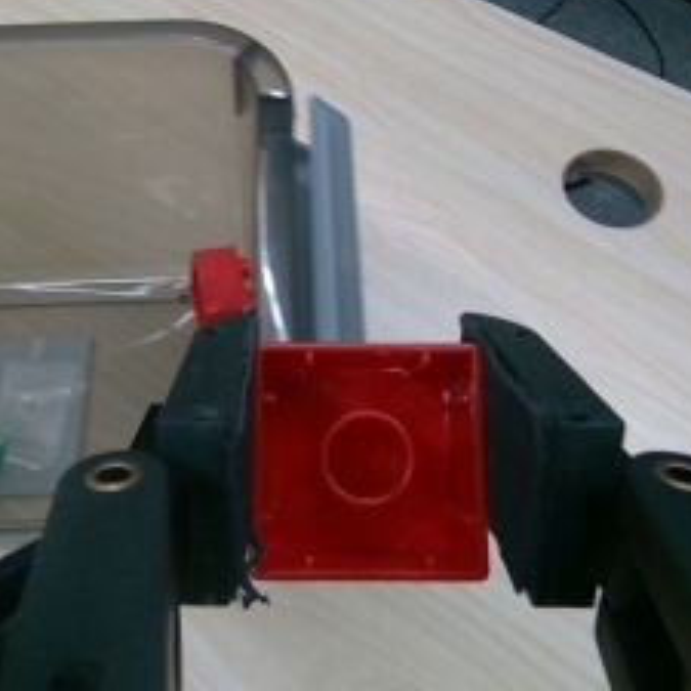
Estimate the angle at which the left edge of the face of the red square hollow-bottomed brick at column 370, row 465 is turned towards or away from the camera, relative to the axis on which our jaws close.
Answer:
away by 3°
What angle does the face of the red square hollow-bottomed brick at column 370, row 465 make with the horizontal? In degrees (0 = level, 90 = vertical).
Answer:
15°
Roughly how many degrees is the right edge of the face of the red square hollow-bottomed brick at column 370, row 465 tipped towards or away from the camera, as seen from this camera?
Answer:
away by 3°
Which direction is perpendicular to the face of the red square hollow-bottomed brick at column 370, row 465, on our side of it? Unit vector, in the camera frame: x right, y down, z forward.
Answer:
(0.02, -0.17, -0.99)
